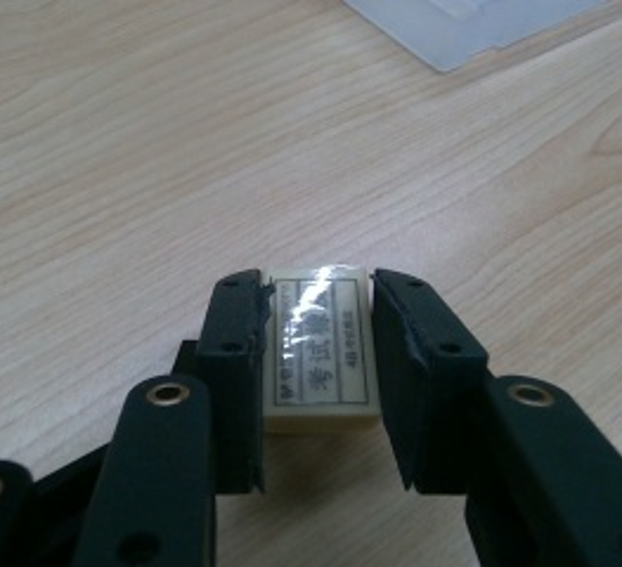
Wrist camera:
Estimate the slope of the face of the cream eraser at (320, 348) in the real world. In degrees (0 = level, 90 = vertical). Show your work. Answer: Normal (right, down, forward): x=0.06, y=-0.59, z=-0.80
Up: x=0.06, y=-0.54, z=-0.84
Result: 4 deg
